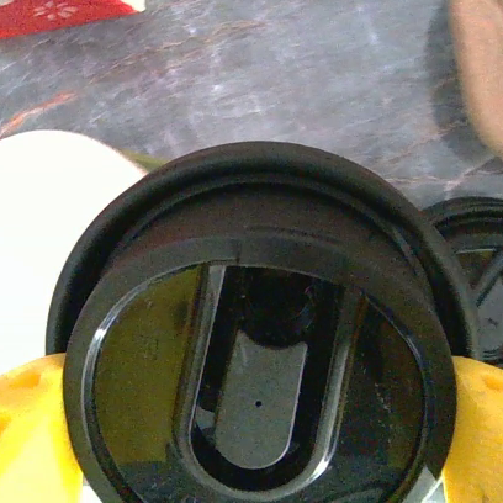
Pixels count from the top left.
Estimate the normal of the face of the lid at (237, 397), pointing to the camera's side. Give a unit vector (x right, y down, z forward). x=-0.03, y=0.28, z=-0.96
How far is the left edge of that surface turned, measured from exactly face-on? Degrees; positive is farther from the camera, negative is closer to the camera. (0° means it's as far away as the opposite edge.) 3
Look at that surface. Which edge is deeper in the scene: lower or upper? lower
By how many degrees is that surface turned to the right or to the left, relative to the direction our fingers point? 0°
